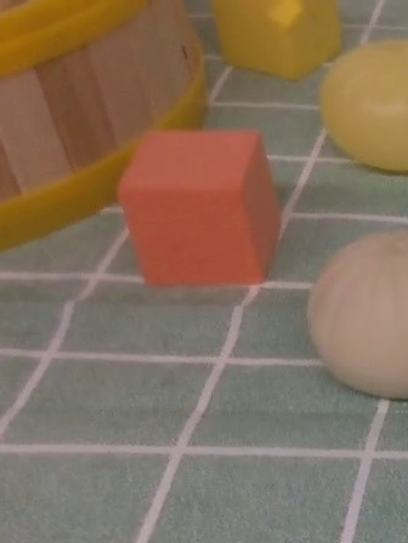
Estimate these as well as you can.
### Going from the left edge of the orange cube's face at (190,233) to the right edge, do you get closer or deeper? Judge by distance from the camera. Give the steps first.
Normal (right, down, forward): x=-0.20, y=0.57, z=-0.79
Result: Closer.

